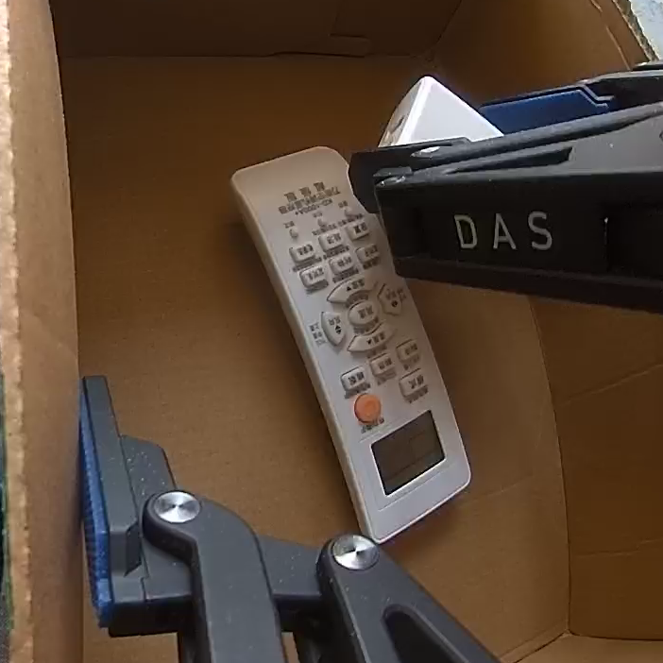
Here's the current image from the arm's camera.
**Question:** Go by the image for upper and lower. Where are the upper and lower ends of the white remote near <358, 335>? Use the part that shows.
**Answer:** <274, 152> and <422, 524>

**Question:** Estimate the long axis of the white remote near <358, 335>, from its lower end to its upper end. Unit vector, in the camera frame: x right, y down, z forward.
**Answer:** [-0.40, -0.92, 0.00]

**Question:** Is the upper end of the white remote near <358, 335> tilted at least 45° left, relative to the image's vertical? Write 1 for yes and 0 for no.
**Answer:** 0

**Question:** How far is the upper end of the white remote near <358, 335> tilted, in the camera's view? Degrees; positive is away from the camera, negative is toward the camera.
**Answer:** -2

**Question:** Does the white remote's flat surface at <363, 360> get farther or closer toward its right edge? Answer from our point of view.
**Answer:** Farther.

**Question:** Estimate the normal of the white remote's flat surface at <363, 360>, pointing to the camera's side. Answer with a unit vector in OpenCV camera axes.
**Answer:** [0.47, -0.20, -0.86]

